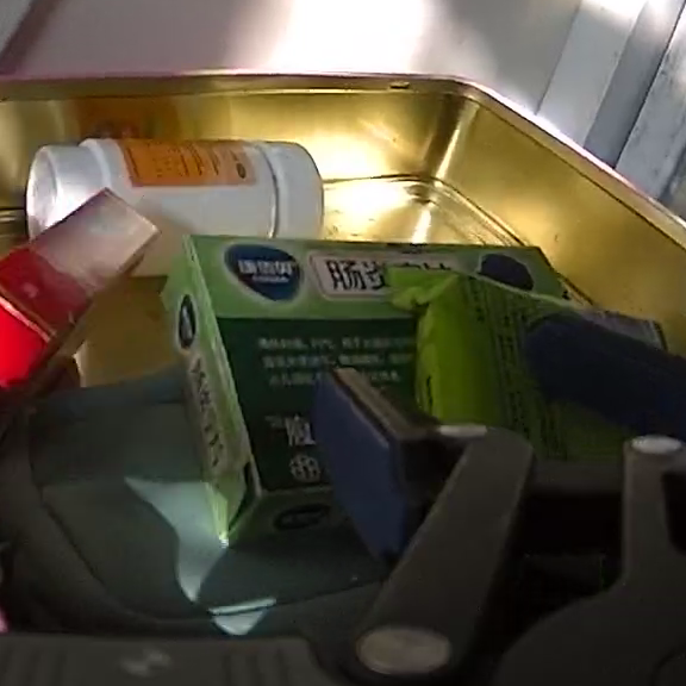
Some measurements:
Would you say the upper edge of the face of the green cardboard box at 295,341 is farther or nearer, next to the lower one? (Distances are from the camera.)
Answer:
Farther.
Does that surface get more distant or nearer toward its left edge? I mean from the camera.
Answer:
Nearer.
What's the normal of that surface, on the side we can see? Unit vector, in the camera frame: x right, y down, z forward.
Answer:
[0.36, -0.62, -0.70]
